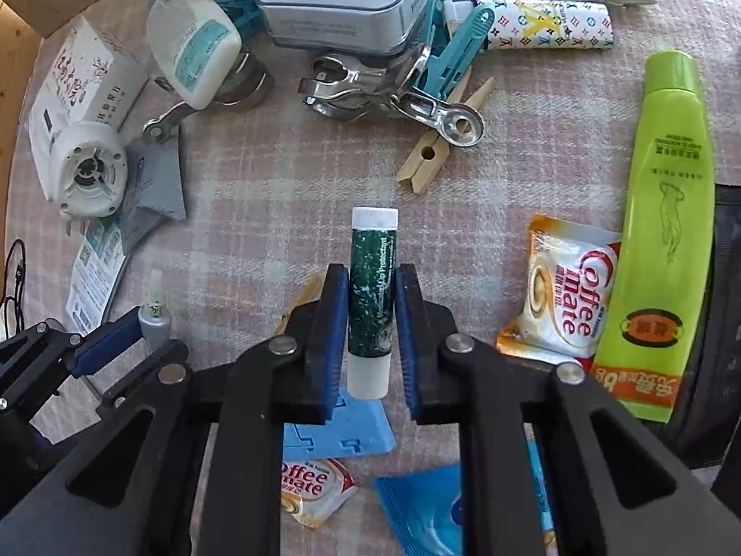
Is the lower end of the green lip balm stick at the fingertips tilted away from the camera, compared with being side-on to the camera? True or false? true
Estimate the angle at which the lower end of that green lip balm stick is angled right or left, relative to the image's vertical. left by 2 deg
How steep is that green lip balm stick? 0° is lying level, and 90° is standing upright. 7 deg
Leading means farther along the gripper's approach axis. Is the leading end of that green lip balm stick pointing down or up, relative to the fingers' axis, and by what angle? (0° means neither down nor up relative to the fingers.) up by 73 deg
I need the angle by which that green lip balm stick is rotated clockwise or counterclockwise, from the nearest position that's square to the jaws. clockwise by 2 deg
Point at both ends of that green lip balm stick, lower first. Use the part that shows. (367, 399) and (373, 207)
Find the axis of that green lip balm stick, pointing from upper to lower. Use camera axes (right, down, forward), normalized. x=-0.03, y=0.97, z=0.24
